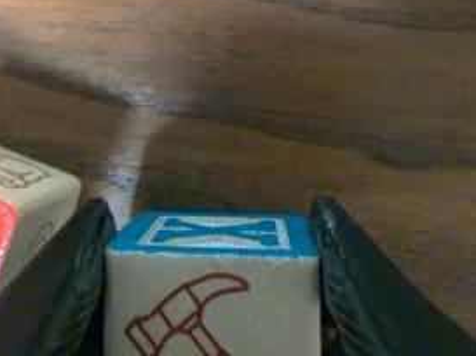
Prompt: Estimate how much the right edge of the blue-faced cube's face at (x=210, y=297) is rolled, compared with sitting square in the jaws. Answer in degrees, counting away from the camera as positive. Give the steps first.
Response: Normal (right, down, forward): x=0.06, y=0.10, z=-0.99
Line between the fingertips: x=1.00, y=0.00, z=0.06
Result: 0

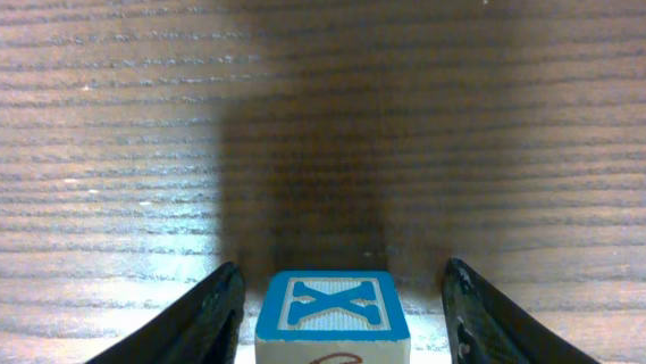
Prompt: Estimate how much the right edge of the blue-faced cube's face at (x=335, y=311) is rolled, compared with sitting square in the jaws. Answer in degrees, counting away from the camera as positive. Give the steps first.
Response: Normal (right, down, forward): x=0.00, y=-0.97, z=-0.26
Line between the fingertips: x=1.00, y=0.01, z=-0.04
Result: 0

